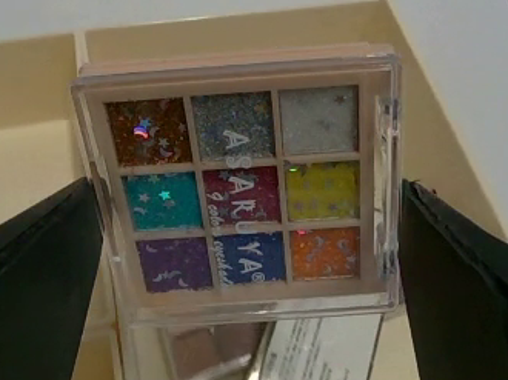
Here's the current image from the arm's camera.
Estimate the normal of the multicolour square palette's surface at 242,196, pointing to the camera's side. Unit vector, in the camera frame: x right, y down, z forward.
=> (0.00, 0.53, -0.85)
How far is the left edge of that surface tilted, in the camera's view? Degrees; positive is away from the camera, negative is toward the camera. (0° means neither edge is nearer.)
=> 1
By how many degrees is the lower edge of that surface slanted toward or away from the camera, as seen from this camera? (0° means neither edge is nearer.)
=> 33 degrees away
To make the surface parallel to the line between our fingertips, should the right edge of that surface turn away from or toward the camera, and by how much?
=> turn it 2 degrees toward the camera
